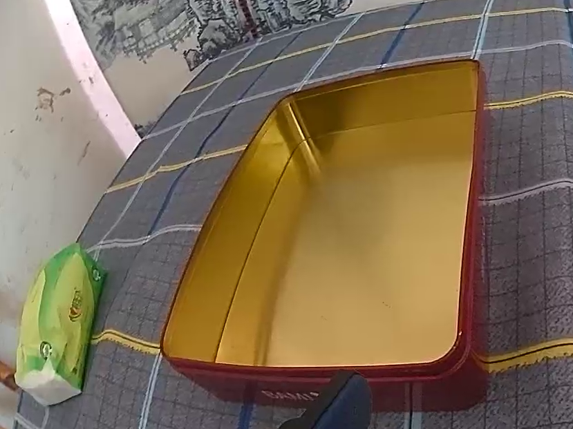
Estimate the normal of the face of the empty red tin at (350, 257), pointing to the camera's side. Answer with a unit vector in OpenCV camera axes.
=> x=-0.47, y=-0.66, z=-0.58
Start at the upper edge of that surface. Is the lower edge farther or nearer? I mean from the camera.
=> Nearer
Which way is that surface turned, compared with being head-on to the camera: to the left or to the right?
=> To the left
